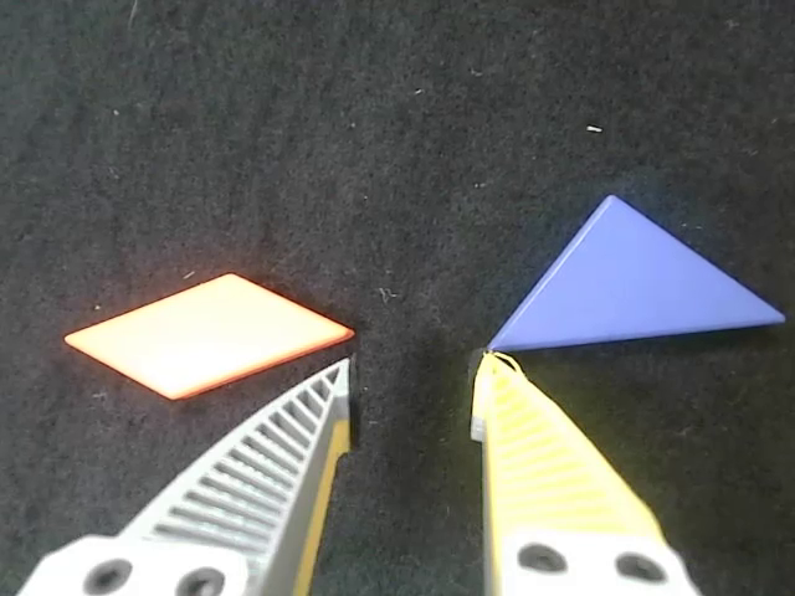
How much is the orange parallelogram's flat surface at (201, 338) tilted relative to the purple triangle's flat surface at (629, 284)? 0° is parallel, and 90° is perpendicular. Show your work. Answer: Normal (right, down, forward): (-0.14, -0.19, -0.97)
Other normal: (-0.12, -0.09, -0.99)
Result: 6°
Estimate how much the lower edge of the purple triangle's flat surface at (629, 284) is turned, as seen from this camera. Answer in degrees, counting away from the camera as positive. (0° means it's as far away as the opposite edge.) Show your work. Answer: Normal (right, down, forward): (-0.12, -0.09, -0.99)
Result: -6
